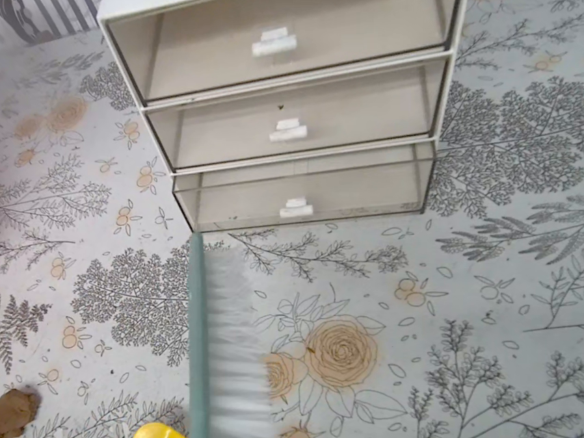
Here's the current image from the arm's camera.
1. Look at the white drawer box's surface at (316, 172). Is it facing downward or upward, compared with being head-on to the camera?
down
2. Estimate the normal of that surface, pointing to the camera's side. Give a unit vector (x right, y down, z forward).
[-0.04, 0.69, -0.72]
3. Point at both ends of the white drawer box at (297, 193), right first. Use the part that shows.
(434, 174) and (176, 210)
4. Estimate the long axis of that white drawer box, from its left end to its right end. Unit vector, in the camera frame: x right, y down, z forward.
[0.98, -0.09, -0.15]
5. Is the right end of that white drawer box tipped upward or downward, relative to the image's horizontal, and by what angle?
up by 8 degrees
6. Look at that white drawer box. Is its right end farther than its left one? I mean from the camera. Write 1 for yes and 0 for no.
0
